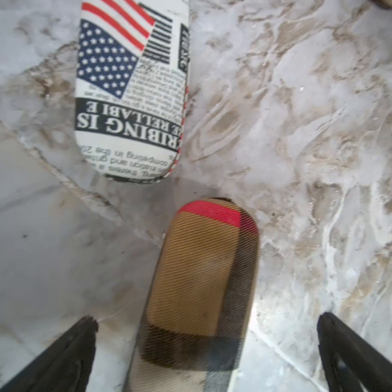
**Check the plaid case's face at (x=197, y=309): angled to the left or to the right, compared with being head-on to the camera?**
right

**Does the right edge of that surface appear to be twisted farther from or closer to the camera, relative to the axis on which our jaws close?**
farther

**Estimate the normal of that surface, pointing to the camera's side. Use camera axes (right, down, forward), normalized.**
[0.18, -0.06, -0.98]

